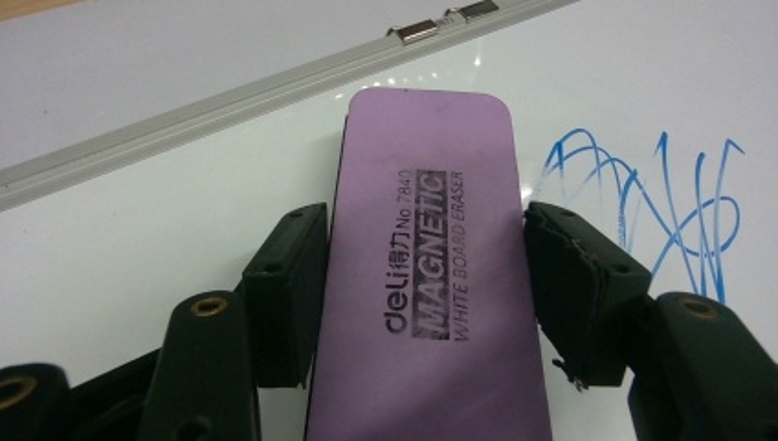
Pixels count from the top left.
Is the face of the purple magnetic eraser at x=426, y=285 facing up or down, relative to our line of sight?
Up.

